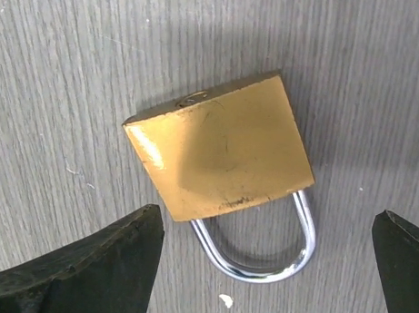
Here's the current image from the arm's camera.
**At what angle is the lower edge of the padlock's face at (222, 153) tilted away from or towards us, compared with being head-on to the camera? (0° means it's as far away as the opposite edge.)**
away by 26 deg

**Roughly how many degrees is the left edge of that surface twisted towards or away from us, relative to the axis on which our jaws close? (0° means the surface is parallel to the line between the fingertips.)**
away by 1 deg

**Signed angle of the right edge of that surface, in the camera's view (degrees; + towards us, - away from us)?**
9

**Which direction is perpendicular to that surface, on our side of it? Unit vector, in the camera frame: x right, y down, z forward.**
[-0.16, 0.45, -0.88]

